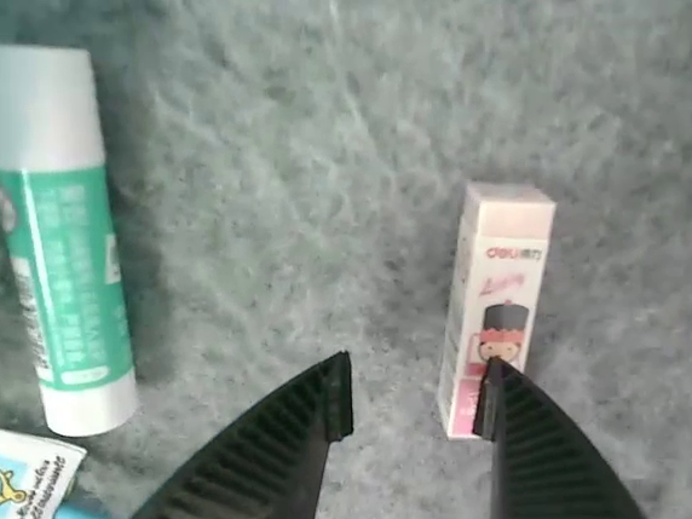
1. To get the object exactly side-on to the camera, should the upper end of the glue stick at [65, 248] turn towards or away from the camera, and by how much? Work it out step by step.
Ends: upper [38, 46]; lower [92, 435]
Axis, lower to upper (right, down, forward): [0.07, -0.93, -0.35]
Result: Turn it 21° away from the camera
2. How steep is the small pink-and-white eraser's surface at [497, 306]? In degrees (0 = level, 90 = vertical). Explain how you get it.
Normal (right, down, forward): [-0.06, 0.35, -0.94]
Up: [-0.08, 0.30, -0.95]
Result: 3°
